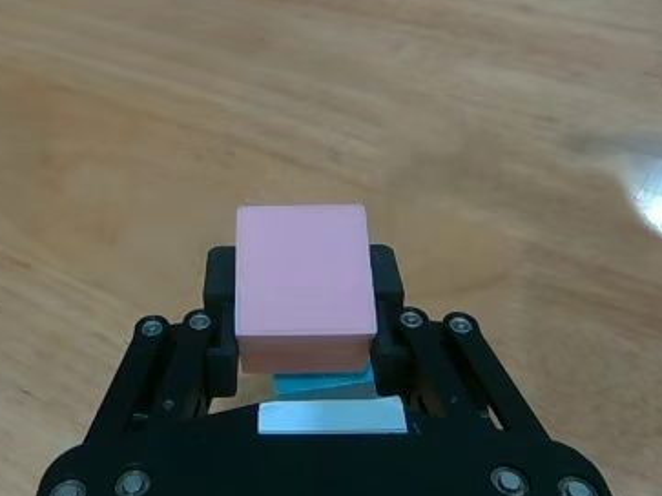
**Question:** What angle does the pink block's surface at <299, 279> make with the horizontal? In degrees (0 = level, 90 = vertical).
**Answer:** 7°.

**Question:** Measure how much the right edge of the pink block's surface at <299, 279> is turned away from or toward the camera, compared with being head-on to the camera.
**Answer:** 2° away.

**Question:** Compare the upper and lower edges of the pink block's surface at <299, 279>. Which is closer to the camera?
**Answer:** Lower.

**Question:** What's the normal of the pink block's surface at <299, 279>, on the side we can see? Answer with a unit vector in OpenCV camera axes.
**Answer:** (0.06, -0.42, -0.90)

